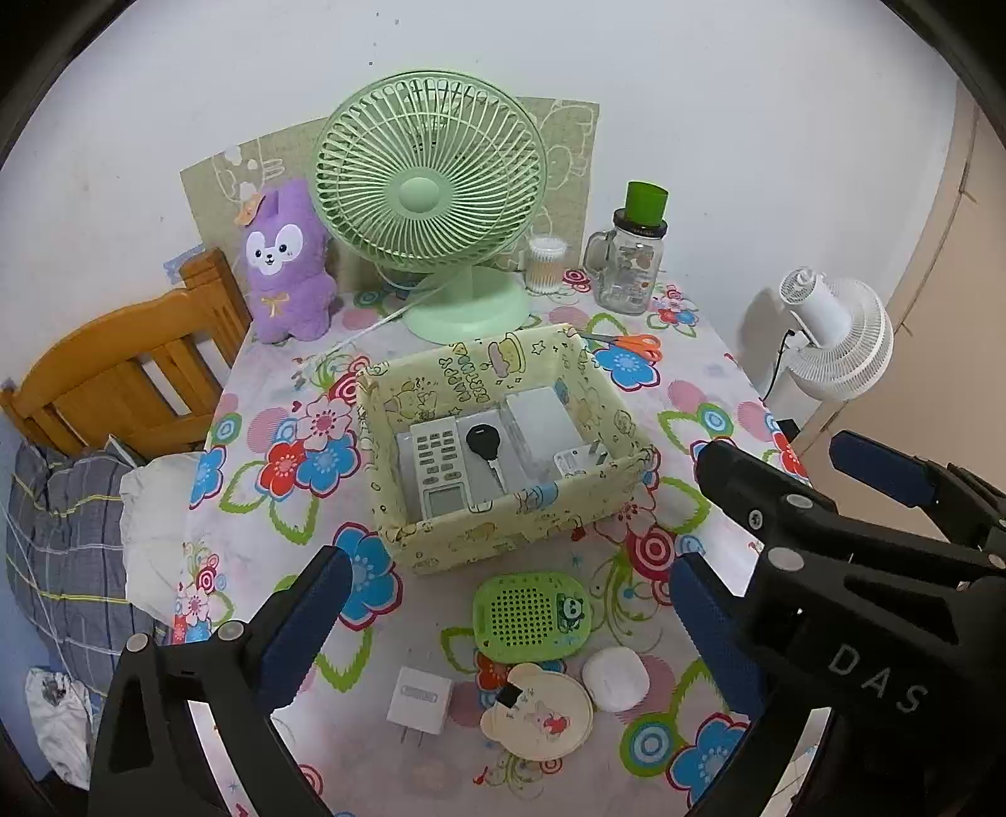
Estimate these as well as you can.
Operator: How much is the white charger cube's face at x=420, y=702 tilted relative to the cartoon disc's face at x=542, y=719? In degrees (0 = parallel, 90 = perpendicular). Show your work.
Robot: Normal (right, down, forward): [0.00, -0.65, -0.76]
Other normal: [0.00, -0.64, -0.77]
Result: 1 degree
